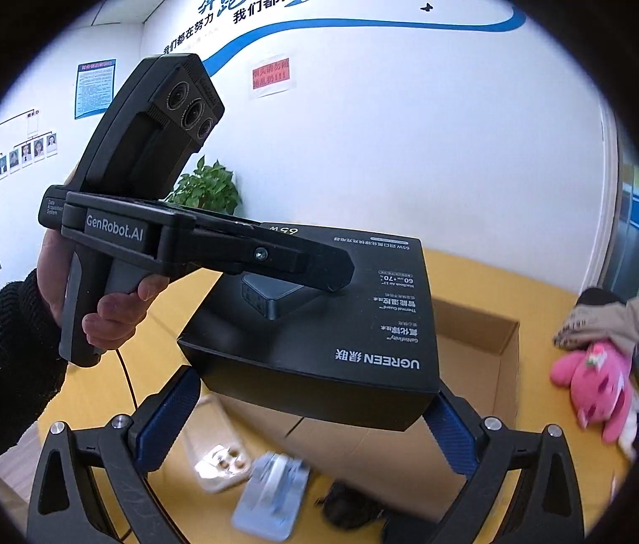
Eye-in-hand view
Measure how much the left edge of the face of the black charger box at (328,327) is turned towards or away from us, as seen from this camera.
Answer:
2° towards.
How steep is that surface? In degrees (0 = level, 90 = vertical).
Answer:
14°.
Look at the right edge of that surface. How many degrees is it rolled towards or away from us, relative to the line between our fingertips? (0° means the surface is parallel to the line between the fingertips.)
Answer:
3° towards.
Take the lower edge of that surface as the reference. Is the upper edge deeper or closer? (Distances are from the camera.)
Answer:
Deeper.
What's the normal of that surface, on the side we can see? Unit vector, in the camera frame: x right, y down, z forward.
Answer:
(0.00, -0.77, -0.64)
